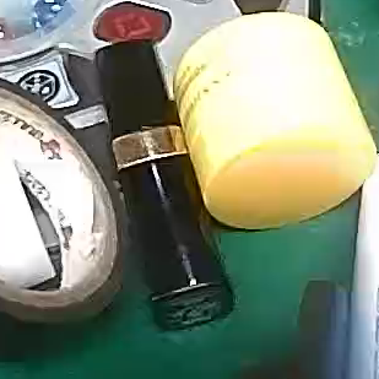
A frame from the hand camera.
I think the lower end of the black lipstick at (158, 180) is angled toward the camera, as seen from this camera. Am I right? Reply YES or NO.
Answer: YES
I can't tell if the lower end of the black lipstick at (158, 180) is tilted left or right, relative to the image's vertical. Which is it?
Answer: Right.
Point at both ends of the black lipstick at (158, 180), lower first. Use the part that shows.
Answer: (199, 326) and (123, 31)
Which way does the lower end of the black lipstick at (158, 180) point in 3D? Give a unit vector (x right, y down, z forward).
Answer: [0.24, 0.84, -0.48]
